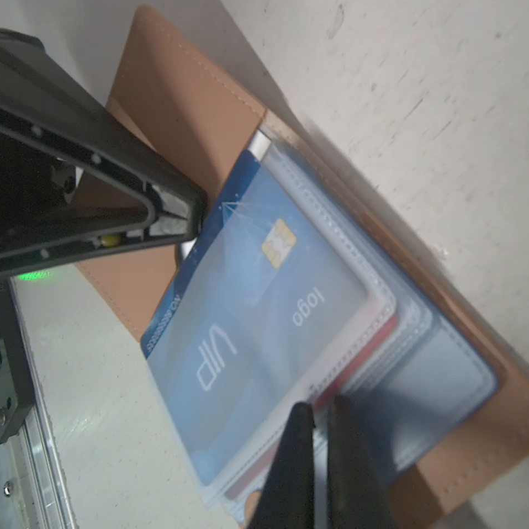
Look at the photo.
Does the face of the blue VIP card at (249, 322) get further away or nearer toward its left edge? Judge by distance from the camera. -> further away
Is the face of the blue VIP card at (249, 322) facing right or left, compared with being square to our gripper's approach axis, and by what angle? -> 38° left
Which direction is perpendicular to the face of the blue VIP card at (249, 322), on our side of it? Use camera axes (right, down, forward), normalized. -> x=-0.61, y=0.11, z=-0.78
